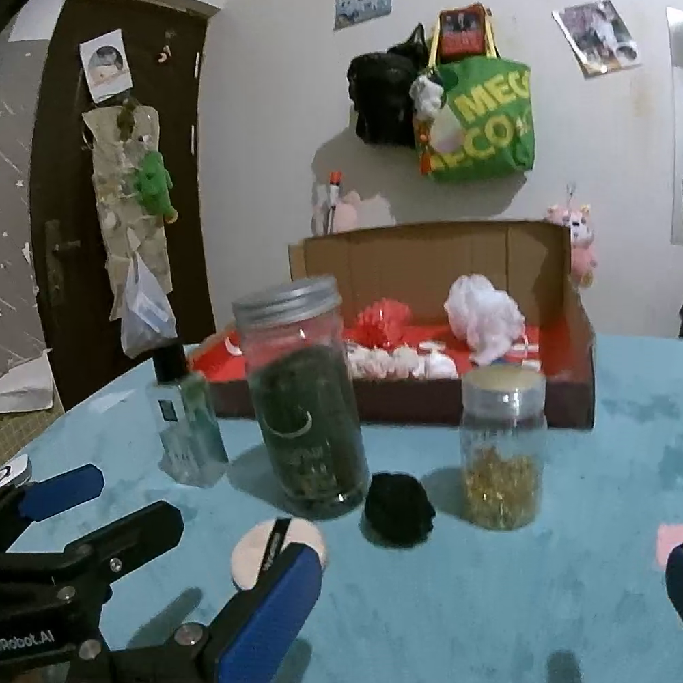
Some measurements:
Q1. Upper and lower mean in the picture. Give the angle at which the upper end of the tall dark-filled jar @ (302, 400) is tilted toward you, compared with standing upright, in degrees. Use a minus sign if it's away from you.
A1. -2

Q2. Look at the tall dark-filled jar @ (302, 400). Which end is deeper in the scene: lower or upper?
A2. The lower end

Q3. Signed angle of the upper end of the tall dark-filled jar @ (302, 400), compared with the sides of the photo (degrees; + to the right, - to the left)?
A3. -13

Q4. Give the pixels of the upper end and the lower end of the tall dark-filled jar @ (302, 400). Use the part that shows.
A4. (280, 284) and (334, 515)

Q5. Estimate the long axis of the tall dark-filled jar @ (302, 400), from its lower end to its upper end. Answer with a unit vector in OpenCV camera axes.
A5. [-0.17, -0.96, -0.24]

